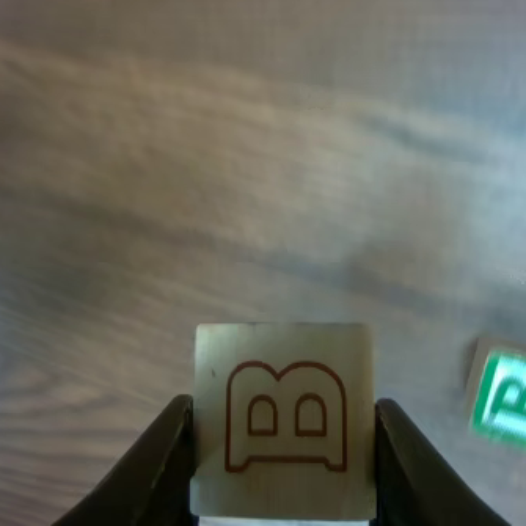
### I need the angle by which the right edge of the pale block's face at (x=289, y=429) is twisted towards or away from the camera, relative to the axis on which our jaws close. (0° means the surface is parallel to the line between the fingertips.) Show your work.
Normal (right, down, forward): x=-0.18, y=-0.17, z=-0.97
Line between the fingertips: x=1.00, y=0.01, z=-0.04
Result: 8° towards

